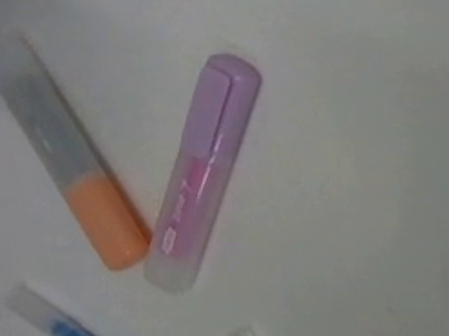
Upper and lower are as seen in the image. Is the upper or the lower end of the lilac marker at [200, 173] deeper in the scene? The lower end
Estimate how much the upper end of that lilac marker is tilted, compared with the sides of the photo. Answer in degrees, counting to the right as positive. 17
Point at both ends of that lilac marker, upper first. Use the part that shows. [237, 57] and [165, 290]
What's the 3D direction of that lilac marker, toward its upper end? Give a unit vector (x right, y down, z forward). (0.28, -0.87, -0.41)
